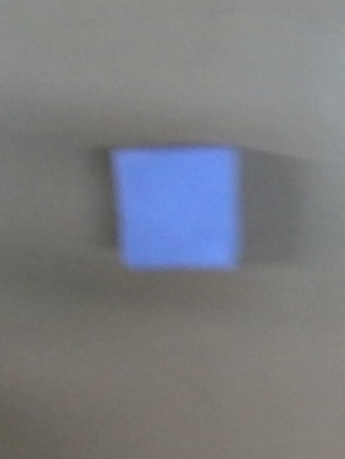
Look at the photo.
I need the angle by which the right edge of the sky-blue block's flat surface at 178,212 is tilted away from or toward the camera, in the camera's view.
Toward by 10 degrees.
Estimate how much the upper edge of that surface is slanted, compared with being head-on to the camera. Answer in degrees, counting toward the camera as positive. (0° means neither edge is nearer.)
7
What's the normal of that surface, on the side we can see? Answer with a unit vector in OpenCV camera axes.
(-0.19, 0.14, -0.97)
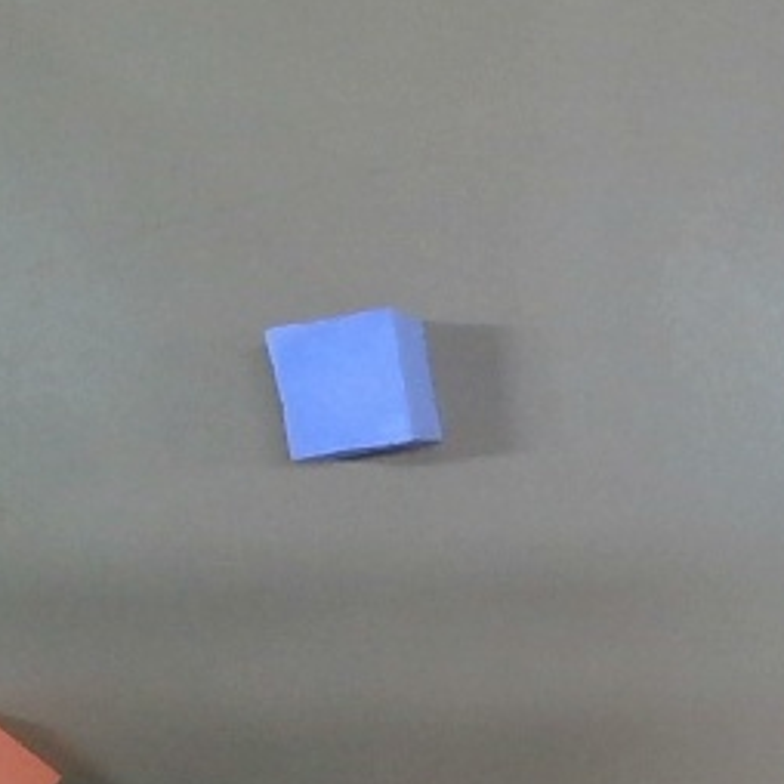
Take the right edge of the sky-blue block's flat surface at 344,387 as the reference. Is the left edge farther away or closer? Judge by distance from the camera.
Farther away.
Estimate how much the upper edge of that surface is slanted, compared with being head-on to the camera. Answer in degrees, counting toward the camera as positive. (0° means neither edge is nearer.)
-3
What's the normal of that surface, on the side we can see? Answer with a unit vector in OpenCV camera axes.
(-0.29, -0.05, -0.96)
